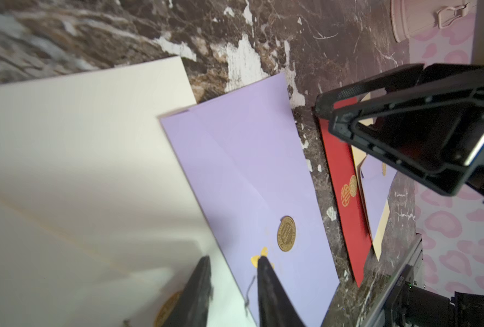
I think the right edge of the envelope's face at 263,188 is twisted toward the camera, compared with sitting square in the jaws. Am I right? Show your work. Normal (right, down, forward): x=0.64, y=-0.01, z=-0.76
Line between the fingertips: x=1.00, y=0.00, z=0.04
Result: no
